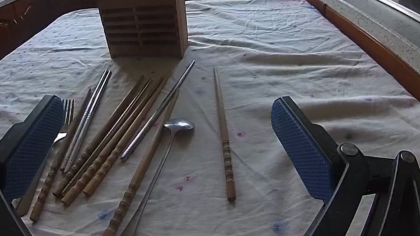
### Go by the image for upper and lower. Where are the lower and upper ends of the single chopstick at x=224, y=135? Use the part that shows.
x=232, y=202 and x=214, y=67

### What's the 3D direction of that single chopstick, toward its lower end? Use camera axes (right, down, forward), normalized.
x=0.06, y=0.65, z=-0.75

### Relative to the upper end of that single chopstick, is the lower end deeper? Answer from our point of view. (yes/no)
No

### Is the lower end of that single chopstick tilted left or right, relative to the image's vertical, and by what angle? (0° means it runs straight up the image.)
Right by 8°

